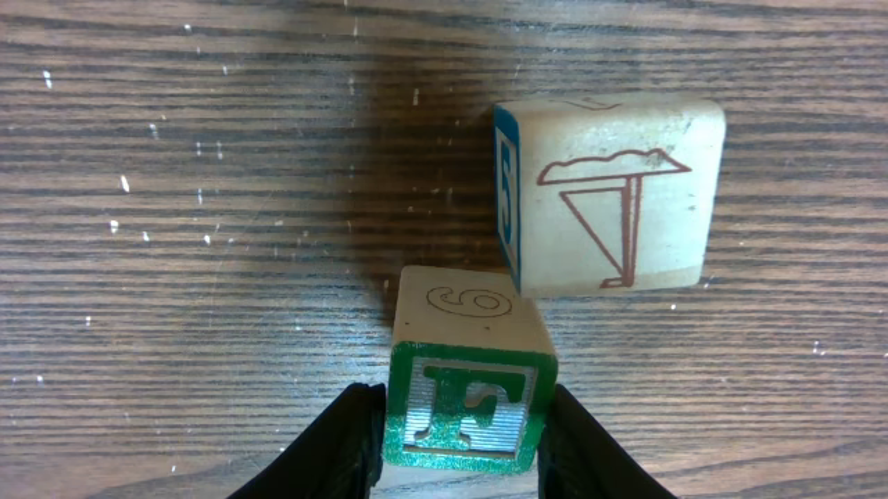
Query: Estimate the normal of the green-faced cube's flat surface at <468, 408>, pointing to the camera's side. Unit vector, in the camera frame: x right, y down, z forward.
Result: x=0.01, y=0.29, z=-0.96
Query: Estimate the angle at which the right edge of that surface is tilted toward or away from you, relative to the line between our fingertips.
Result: 1° away from me
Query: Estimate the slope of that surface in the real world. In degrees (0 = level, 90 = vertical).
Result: 6°
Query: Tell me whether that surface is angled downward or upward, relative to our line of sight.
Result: Downward
